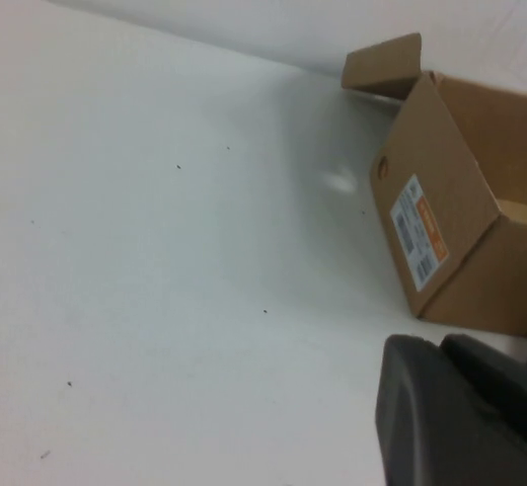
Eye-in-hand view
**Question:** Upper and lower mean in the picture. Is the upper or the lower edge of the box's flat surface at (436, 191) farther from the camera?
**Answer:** The upper edge

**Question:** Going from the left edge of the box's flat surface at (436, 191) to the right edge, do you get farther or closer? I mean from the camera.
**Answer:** Closer

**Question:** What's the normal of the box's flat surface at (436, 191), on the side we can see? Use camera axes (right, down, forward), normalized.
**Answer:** [-0.94, -0.18, -0.28]

